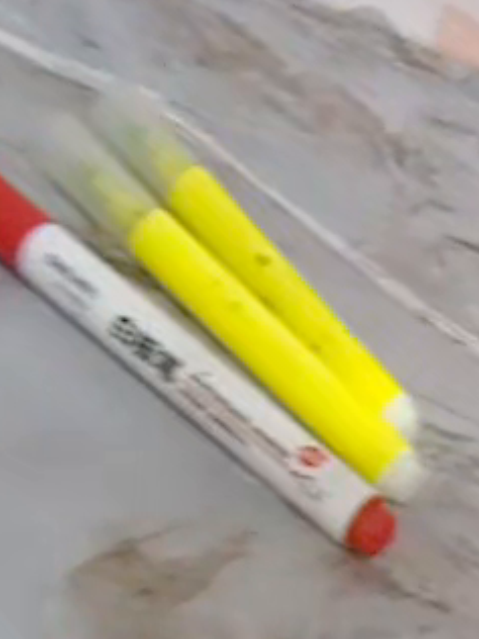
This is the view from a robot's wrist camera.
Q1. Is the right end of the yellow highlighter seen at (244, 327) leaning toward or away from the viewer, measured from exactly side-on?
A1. Toward.

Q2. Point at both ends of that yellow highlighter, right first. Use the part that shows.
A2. (414, 490) and (42, 136)

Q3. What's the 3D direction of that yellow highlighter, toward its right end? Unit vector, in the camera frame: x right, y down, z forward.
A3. x=0.64, y=0.55, z=-0.53

